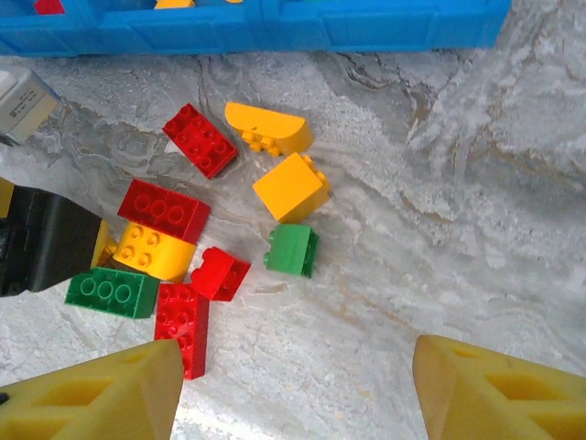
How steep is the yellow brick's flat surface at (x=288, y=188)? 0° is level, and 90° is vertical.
0 degrees
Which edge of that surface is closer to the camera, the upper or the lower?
lower
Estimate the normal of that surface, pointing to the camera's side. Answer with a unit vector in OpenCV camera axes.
x=-0.23, y=-0.24, z=-0.94
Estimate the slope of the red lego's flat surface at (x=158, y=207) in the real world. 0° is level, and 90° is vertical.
3 degrees
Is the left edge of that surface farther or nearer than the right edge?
farther
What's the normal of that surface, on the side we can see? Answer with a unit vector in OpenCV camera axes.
x=-0.24, y=-0.18, z=-0.95
